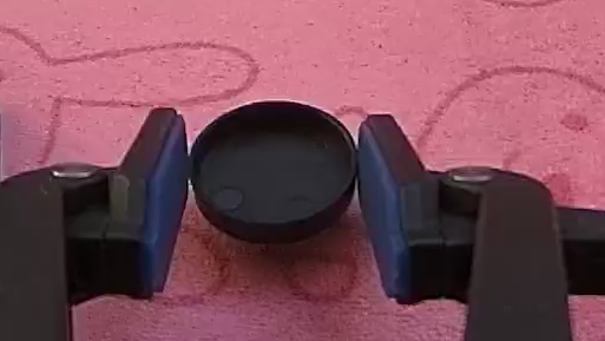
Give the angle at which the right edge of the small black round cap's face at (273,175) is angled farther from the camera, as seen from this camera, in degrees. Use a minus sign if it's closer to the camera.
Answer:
-4
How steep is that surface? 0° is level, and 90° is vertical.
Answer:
41°
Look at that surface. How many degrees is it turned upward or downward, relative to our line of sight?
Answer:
1° downward
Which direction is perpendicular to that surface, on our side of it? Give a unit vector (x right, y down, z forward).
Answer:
[-0.03, 0.01, -1.00]
